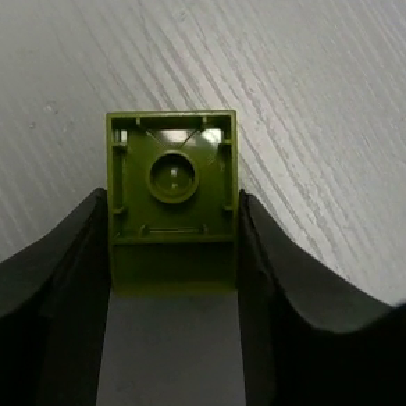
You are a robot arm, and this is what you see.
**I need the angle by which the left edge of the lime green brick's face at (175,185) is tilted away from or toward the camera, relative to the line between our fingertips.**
1° toward

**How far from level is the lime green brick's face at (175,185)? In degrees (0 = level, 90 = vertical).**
1°

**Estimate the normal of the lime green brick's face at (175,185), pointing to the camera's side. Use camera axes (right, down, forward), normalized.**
x=0.02, y=0.02, z=-1.00

